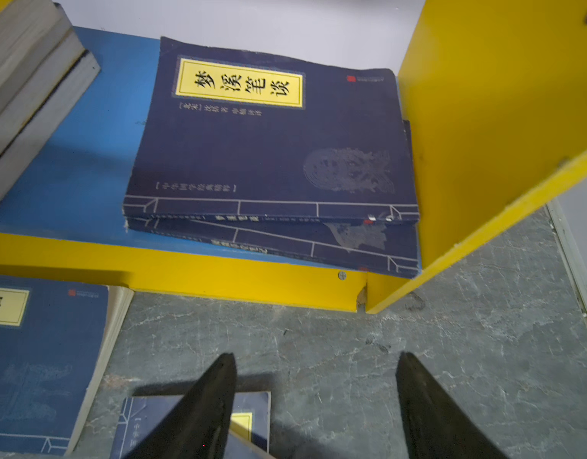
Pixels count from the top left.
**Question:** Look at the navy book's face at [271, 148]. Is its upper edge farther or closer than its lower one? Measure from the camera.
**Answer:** farther

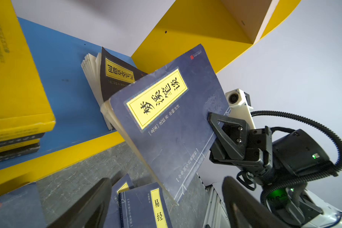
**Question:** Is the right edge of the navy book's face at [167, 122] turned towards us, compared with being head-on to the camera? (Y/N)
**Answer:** N

